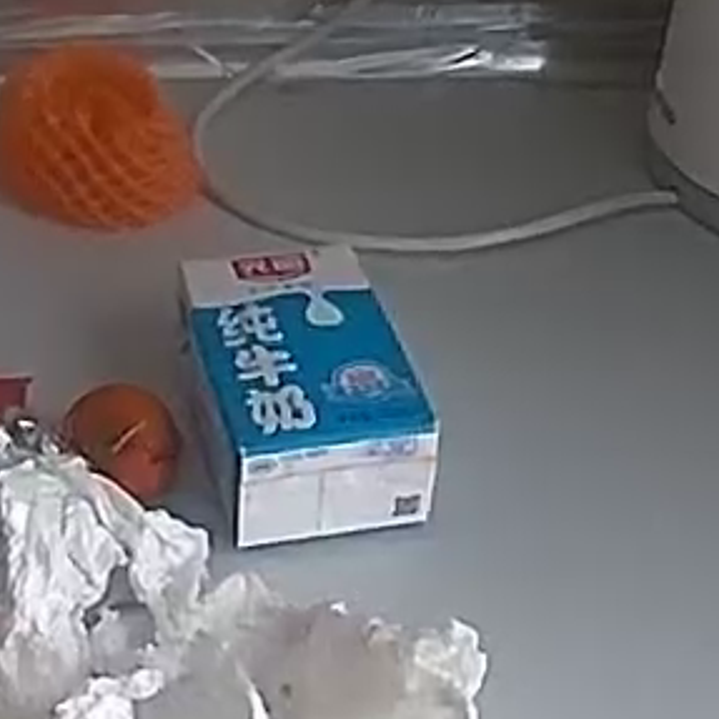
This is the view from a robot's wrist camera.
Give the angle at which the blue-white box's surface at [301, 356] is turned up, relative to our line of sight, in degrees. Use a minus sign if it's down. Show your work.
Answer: Normal (right, down, forward): x=0.05, y=-0.79, z=-0.61
Result: 52
